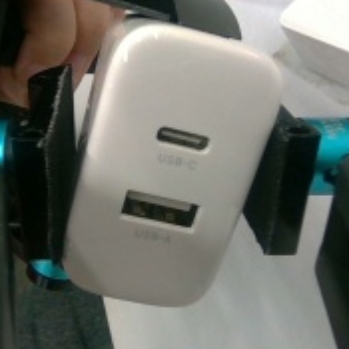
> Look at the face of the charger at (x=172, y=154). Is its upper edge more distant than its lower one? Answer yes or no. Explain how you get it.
Normal (right, down, forward): x=0.16, y=0.35, z=-0.92
Result: No.
